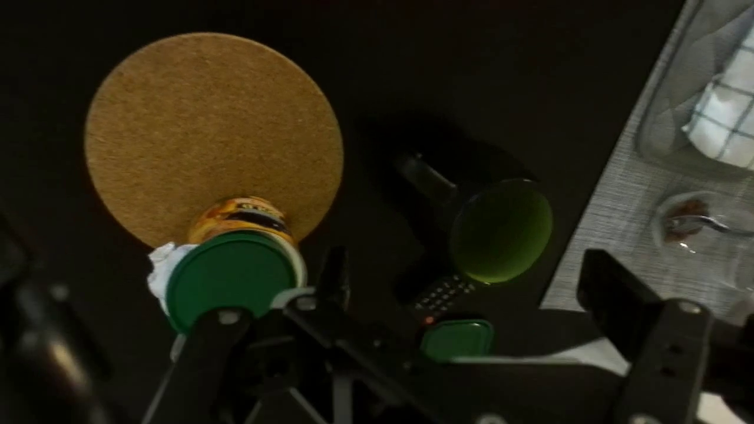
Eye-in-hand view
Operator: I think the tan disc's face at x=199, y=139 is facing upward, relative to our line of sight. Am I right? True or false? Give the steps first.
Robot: Normal (right, down, forward): [0.30, 0.41, -0.86]
Result: False.
